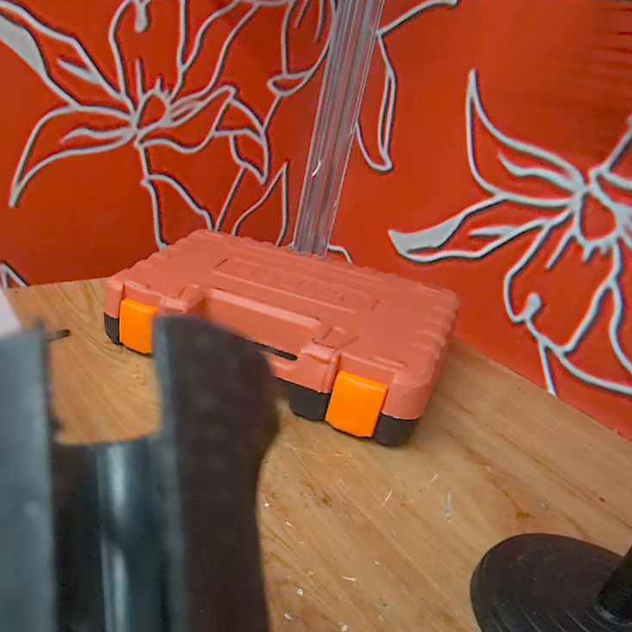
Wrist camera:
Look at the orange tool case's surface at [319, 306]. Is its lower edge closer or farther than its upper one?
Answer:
closer
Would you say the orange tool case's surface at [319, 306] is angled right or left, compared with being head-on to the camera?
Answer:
right
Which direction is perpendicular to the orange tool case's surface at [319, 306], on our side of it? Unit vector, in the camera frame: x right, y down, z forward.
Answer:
[0.18, -0.90, -0.39]
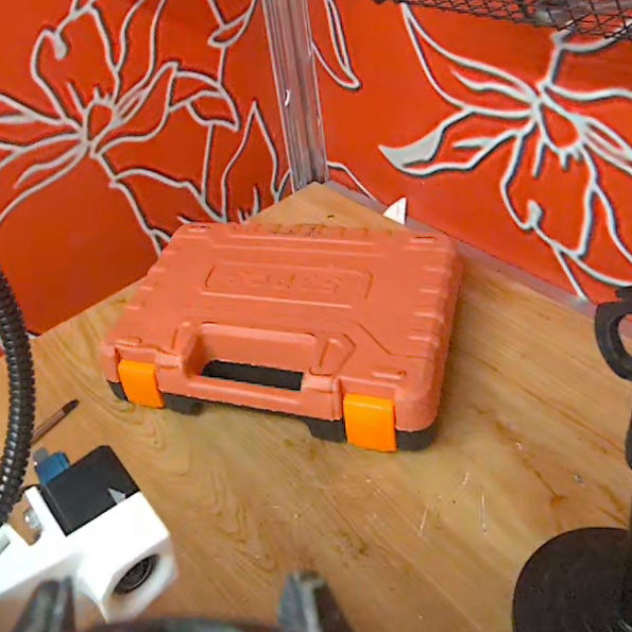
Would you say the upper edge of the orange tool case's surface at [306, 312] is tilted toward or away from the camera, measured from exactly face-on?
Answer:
away
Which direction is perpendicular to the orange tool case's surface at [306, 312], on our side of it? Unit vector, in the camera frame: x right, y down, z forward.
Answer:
[-0.13, -0.77, -0.62]
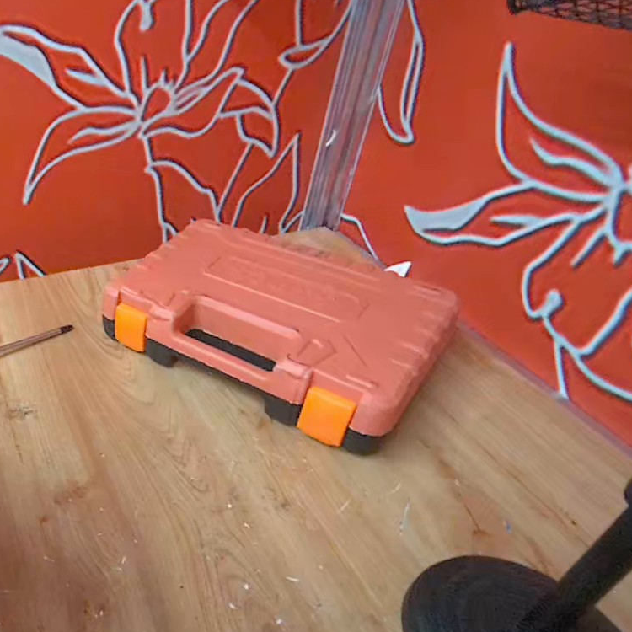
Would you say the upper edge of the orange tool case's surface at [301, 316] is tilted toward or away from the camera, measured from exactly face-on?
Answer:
away
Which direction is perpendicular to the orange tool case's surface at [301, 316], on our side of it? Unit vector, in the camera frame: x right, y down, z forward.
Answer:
[0.20, -0.83, -0.52]
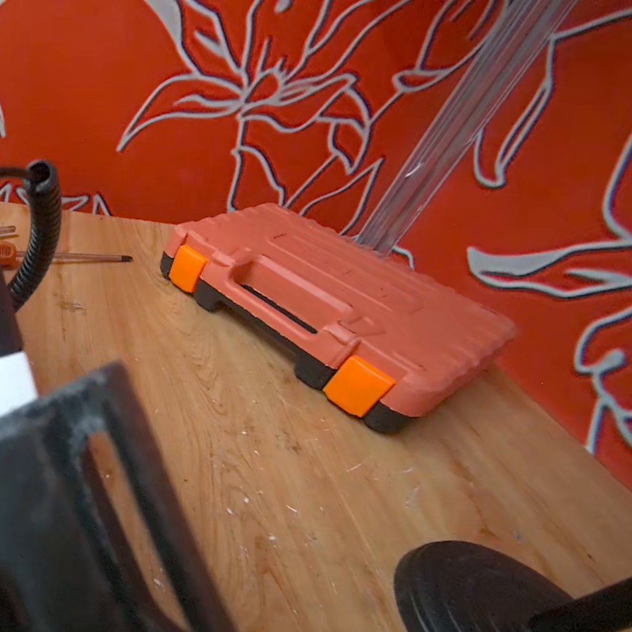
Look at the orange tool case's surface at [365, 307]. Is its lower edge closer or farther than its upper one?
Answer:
closer
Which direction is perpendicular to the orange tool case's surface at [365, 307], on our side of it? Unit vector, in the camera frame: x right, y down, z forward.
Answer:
[0.45, -0.78, -0.43]
